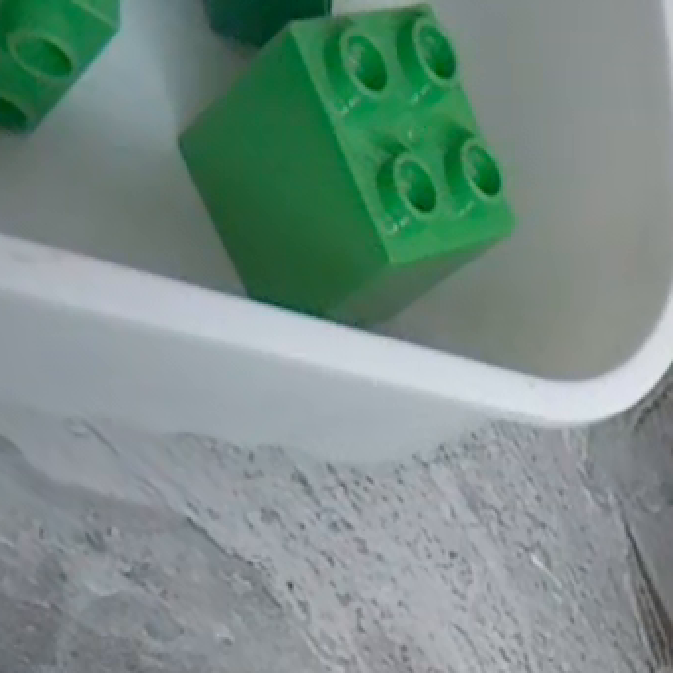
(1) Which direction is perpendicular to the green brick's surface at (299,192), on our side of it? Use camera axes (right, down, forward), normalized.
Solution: x=-0.72, y=0.23, z=-0.65
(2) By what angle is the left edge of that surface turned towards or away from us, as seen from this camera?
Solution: 48 degrees away from us
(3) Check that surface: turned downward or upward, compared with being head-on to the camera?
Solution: downward
